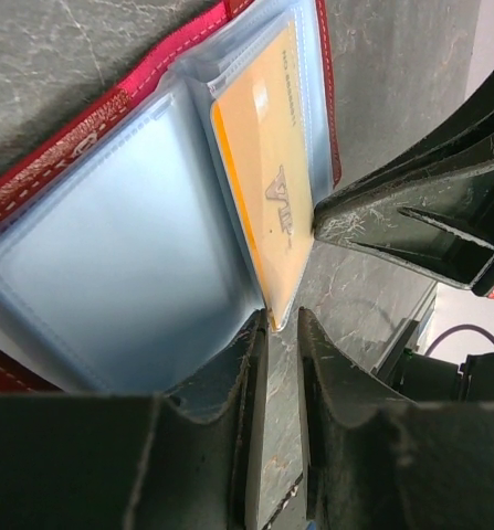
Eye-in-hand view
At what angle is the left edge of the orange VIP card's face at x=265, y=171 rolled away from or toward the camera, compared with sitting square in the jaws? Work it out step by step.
Normal (right, down, forward): [0.89, 0.14, -0.43]
Line between the fingertips: [1.00, 0.00, -0.09]
Result: Toward the camera by 68°.
